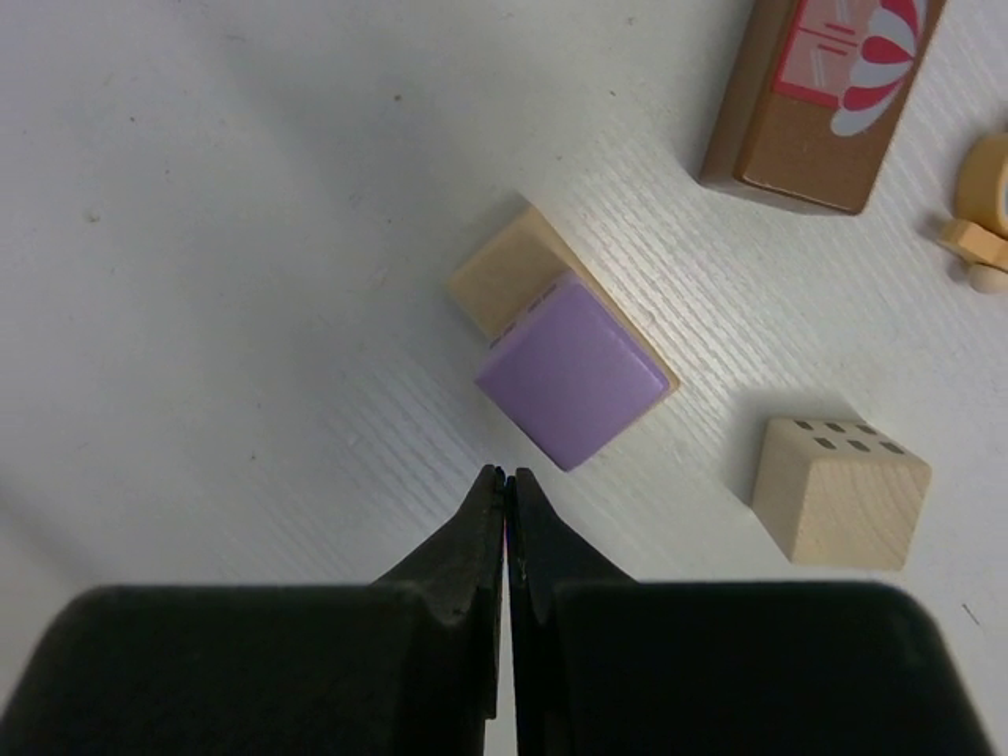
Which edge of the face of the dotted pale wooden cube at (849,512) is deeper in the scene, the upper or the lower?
The lower edge
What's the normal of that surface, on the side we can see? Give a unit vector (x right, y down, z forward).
(-0.03, 0.25, -0.97)
